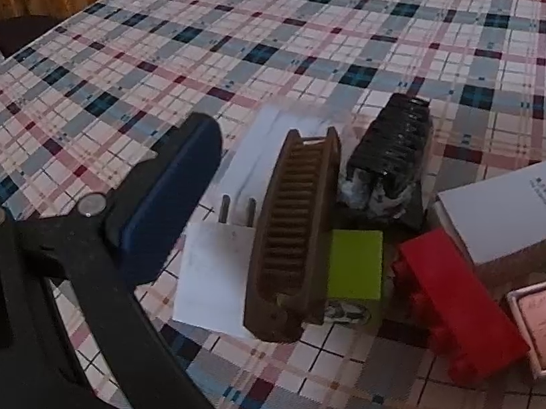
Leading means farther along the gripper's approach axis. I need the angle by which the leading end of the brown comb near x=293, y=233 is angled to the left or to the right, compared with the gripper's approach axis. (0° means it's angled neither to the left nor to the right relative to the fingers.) right by 1°
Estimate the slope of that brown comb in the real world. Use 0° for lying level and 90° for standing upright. 2°
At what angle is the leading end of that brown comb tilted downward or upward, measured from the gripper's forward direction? up by 10°
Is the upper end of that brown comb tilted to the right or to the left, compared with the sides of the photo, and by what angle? right by 12°
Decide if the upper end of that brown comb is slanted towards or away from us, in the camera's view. away
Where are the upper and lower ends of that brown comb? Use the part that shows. x=317, y=122 and x=272, y=343
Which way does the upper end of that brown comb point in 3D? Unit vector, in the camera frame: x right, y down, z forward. (0.23, -0.80, 0.56)
